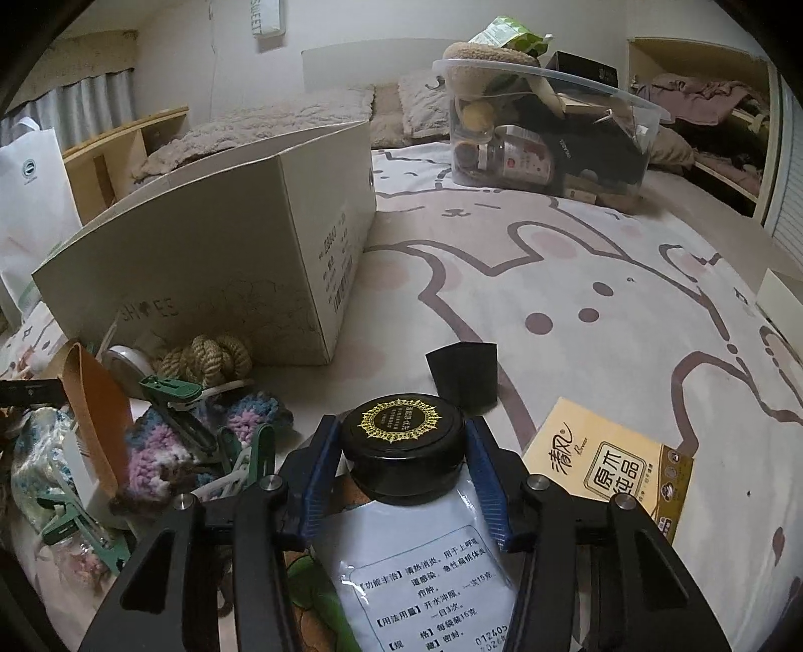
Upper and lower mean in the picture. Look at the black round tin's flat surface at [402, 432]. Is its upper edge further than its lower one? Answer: yes
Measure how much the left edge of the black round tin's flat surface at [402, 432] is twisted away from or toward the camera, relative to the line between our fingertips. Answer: away by 3°
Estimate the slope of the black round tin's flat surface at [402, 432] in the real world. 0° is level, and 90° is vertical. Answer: 21°
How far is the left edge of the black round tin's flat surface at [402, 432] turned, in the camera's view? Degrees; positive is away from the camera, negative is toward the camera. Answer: 5
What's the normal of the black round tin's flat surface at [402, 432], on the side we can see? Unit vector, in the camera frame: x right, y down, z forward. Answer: [-0.05, -0.94, -0.34]
